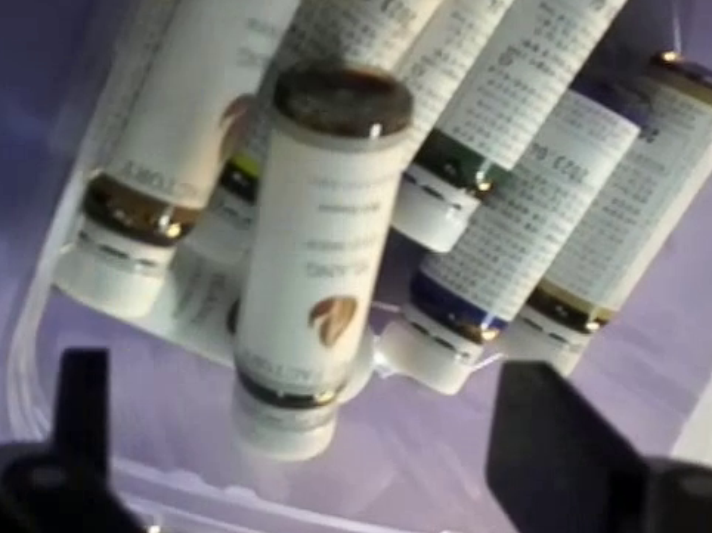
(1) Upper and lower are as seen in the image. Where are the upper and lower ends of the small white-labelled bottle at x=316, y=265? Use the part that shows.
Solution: x=354, y=67 and x=279, y=459
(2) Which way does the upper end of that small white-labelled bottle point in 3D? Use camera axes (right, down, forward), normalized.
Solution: x=0.17, y=-0.84, z=-0.52
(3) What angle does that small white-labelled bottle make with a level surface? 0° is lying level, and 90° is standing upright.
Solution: 8 degrees
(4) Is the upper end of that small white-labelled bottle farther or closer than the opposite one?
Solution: closer
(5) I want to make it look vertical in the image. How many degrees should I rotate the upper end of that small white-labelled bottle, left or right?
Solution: turn it left by 11 degrees
